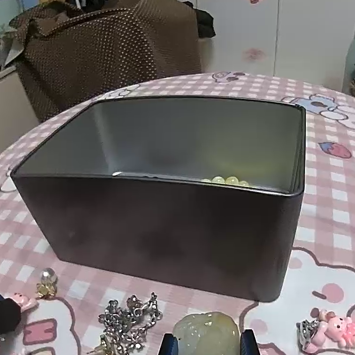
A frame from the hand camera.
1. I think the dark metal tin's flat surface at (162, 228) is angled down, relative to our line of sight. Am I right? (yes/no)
yes
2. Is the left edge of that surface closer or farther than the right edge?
farther
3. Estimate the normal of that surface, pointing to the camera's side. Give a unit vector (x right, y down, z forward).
[-0.33, 0.56, -0.76]
